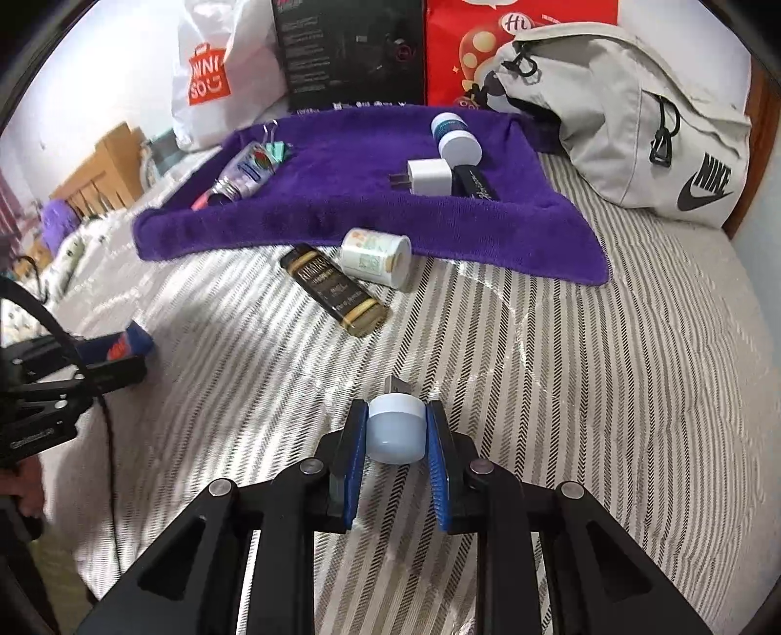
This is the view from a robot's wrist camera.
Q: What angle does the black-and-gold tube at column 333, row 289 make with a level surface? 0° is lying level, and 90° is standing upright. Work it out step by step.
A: Ends: right column 378, row 330; left column 288, row 248
Axis, left to right (right, down, forward): (0.68, 0.58, -0.45)
Up: (-0.08, -0.58, -0.81)
Result: 1 degree.
